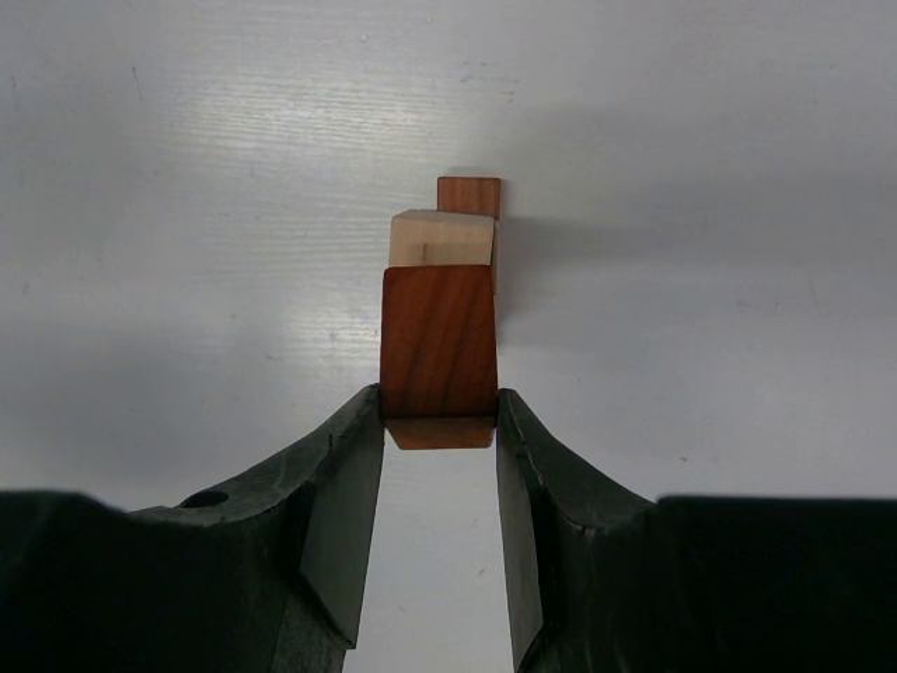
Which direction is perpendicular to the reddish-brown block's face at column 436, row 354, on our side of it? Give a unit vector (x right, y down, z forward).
(0.00, -0.29, -0.96)
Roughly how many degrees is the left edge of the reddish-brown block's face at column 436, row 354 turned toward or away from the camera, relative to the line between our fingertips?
2 degrees toward
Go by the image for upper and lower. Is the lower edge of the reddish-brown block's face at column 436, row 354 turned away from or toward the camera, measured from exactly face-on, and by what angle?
15 degrees toward
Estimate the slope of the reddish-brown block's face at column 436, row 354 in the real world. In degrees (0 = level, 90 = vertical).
34 degrees
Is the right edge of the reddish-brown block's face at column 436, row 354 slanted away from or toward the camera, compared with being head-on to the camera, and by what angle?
1 degree toward
